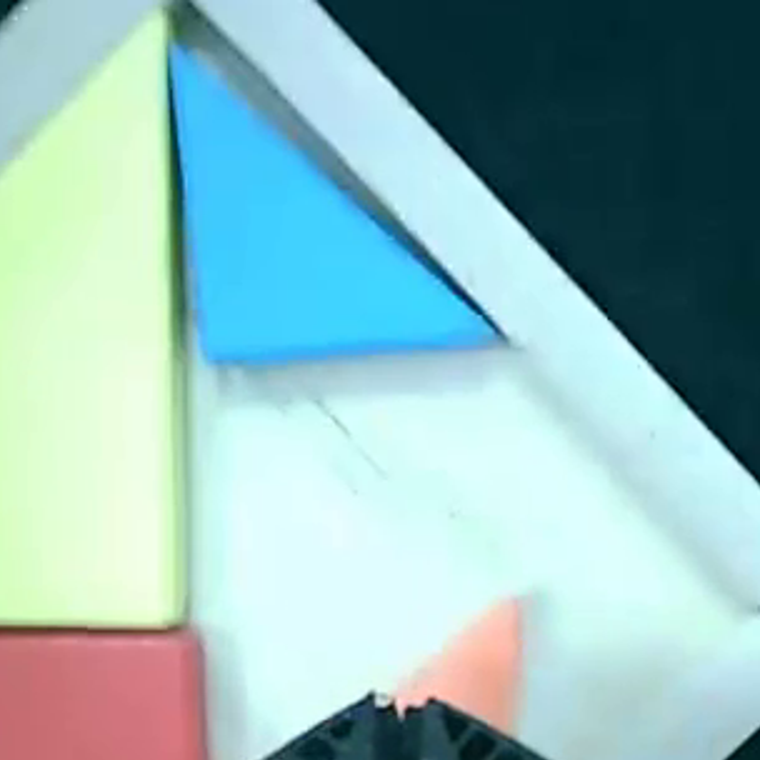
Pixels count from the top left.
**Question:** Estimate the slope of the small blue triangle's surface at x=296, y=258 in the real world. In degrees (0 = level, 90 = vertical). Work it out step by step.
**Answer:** Normal (right, down, forward): x=-0.01, y=-0.05, z=-1.00
Up: x=0.02, y=-0.01, z=-1.00
Result: 3 degrees

